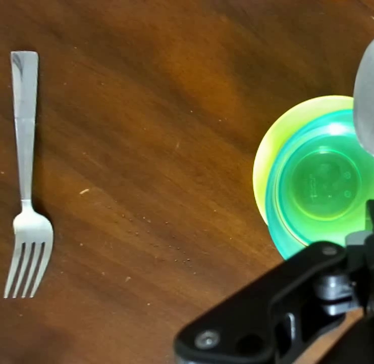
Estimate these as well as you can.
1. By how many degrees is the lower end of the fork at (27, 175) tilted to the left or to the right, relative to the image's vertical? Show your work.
Ends: lower (33, 296); upper (21, 49)
Result: 3° to the right
